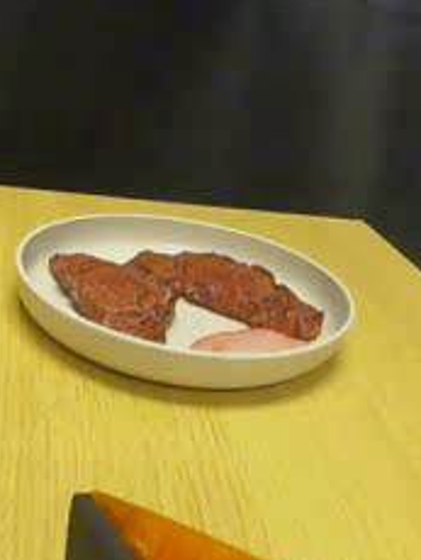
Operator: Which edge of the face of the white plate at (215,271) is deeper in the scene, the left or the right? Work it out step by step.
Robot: Normal (right, down, forward): x=0.21, y=-0.89, z=-0.41
Result: The right edge
